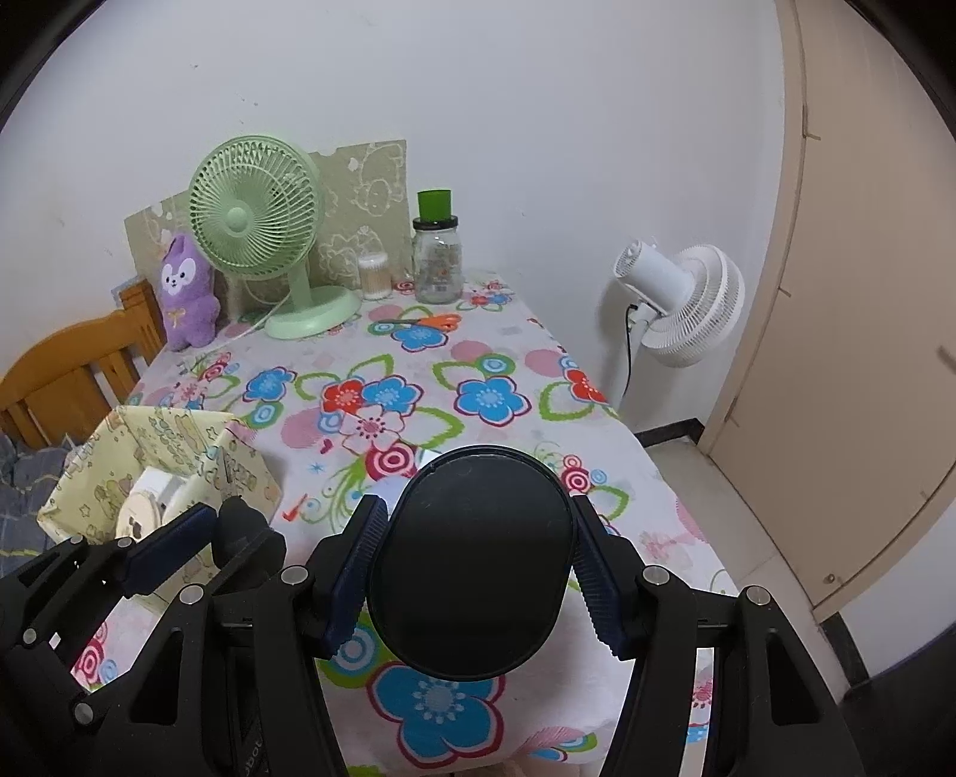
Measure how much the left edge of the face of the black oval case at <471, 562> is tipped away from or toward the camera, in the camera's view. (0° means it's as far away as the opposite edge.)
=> away from the camera by 3 deg
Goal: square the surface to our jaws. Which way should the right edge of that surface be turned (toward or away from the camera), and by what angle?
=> turn it away from the camera by 3 deg
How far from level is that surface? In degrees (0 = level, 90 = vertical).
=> 14 deg
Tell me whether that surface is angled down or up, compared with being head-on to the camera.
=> up
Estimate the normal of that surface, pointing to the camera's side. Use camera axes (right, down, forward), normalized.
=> x=-0.04, y=-0.63, z=-0.77
